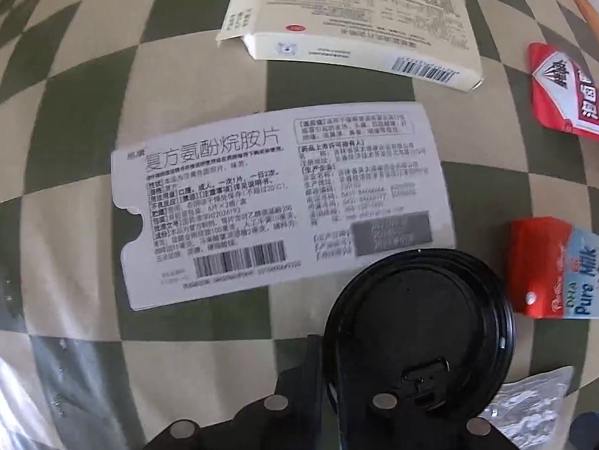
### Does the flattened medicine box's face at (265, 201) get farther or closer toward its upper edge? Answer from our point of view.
Farther

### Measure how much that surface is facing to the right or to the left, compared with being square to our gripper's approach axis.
To the right by 8°

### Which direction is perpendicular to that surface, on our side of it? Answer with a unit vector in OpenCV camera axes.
(0.06, -0.11, -0.99)

